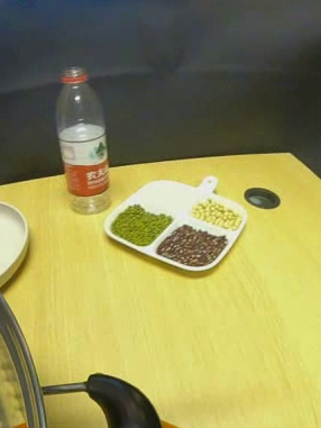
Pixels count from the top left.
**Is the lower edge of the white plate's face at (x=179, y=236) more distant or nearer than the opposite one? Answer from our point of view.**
nearer

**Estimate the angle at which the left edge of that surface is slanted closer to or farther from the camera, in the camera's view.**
0 deg

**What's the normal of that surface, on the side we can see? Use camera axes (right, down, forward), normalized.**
(-0.04, -0.76, -0.64)

